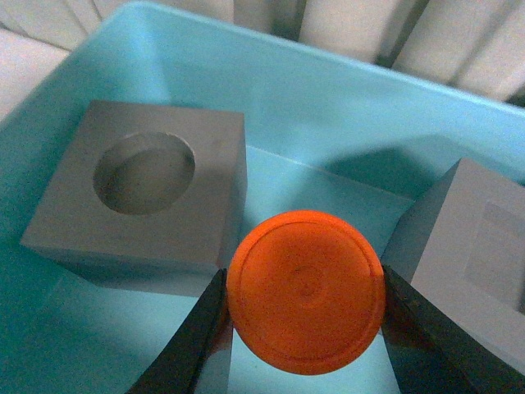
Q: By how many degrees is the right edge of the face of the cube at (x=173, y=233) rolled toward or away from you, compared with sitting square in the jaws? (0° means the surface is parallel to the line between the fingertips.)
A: 1 degree away
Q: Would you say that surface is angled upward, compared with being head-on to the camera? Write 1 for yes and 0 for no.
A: 1
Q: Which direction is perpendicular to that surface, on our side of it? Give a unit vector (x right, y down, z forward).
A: [0.03, -0.52, -0.86]
